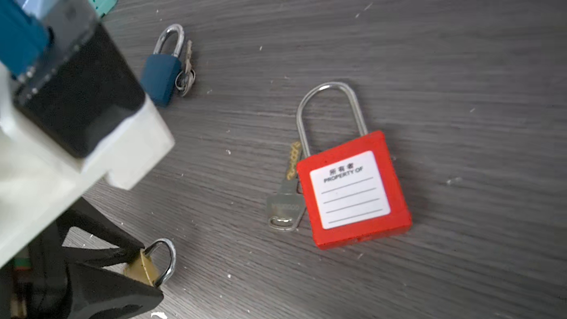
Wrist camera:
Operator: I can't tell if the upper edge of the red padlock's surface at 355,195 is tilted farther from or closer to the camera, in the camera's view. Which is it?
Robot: Farther.
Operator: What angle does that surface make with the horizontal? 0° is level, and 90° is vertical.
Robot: 1 deg.
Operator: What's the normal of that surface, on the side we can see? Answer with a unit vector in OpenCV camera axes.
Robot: x=-0.25, y=-0.36, z=-0.90
